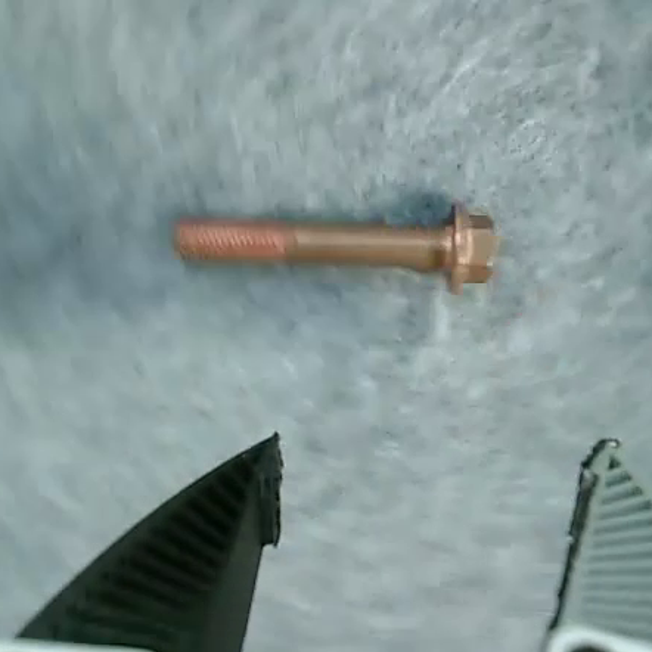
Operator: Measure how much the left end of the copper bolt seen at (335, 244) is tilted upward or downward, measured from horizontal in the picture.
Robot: 3 deg up
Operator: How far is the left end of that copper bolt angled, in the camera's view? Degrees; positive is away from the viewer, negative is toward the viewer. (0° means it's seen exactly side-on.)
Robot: 5
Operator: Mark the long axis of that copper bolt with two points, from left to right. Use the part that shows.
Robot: (174, 236) and (496, 253)
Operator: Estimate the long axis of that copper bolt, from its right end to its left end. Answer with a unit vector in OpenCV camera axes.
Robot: x=-0.99, y=-0.06, z=0.09
